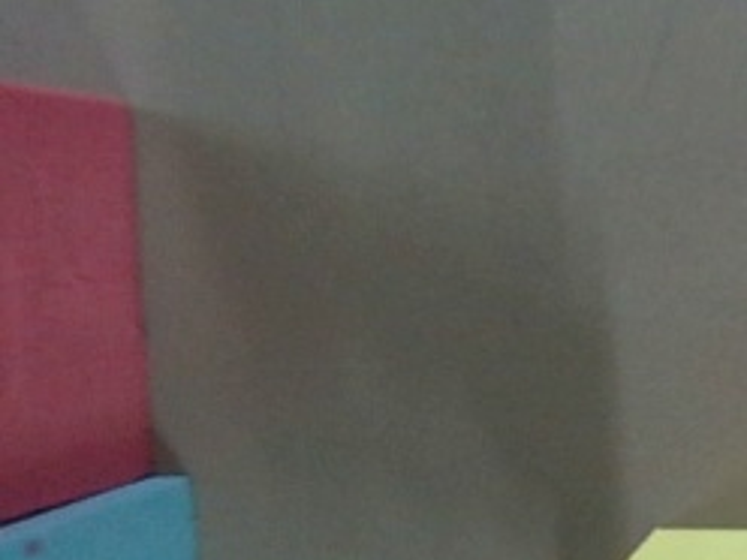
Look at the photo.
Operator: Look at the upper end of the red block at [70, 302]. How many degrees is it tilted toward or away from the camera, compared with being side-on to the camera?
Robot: 0 degrees
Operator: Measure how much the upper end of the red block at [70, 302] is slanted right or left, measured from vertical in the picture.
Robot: 1 degree left
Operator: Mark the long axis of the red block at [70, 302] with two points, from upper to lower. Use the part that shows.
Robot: [65, 90] and [75, 514]
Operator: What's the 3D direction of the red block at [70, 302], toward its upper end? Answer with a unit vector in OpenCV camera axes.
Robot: (-0.02, -1.00, 0.02)
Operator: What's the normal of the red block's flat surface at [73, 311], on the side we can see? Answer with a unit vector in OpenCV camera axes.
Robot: (0.90, -0.02, -0.43)
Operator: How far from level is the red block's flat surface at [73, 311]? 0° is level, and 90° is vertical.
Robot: 90 degrees
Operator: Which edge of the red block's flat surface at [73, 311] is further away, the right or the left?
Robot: right
